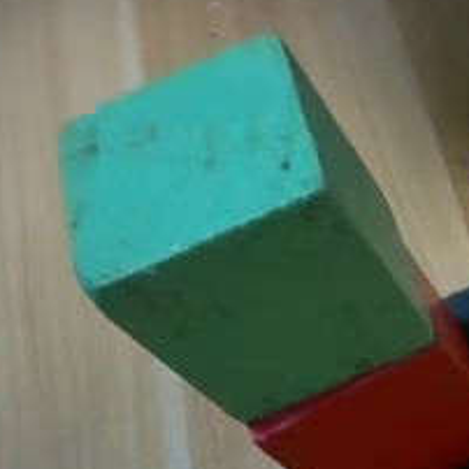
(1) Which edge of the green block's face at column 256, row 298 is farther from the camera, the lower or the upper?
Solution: Lower
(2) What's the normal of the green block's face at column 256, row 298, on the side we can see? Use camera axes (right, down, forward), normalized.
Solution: [0.10, 0.62, -0.78]
